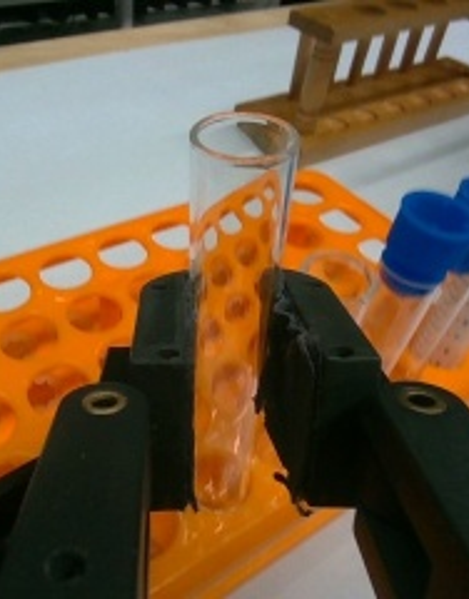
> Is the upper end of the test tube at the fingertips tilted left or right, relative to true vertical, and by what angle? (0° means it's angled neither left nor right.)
8 deg left.
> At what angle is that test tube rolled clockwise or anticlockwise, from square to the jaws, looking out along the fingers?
0 deg.
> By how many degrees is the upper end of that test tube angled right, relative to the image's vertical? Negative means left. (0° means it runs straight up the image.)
3
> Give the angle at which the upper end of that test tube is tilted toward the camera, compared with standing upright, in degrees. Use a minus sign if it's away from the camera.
-16
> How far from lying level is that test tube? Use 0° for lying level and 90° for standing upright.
73 deg.
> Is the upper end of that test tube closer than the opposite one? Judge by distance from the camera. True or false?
True.
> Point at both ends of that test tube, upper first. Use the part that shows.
[241, 113] and [218, 508]
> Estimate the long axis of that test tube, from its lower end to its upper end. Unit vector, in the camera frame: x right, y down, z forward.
x=0.05, y=-0.88, z=-0.47
